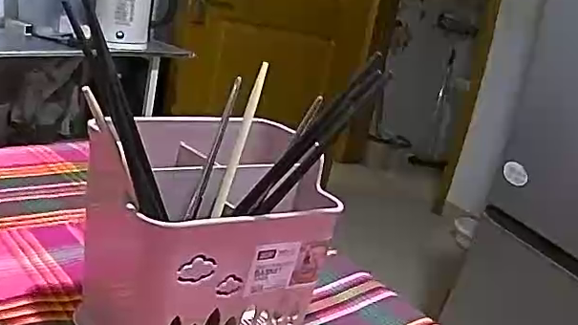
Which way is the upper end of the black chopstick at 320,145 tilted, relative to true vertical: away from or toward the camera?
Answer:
Away
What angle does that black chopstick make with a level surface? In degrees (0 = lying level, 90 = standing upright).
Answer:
58 degrees
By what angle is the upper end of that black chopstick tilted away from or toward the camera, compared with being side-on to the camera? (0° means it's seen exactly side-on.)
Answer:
5 degrees away
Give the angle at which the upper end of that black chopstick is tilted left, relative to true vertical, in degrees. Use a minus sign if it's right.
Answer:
-27
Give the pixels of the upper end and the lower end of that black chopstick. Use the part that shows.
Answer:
383,73 and 256,218
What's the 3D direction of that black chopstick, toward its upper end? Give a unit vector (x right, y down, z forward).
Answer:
x=0.66, y=-0.75, z=0.03
